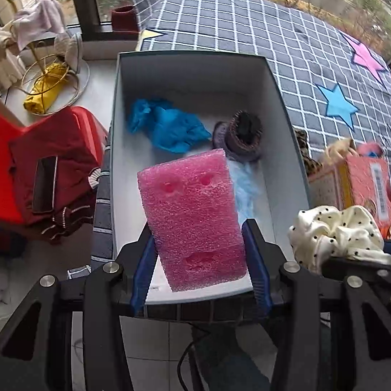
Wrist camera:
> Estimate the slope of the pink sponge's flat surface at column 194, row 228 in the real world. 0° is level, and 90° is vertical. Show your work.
Normal (right, down, forward): x=0.05, y=0.20, z=-0.98
Up: x=0.12, y=-0.16, z=-0.98
Result: 21 degrees
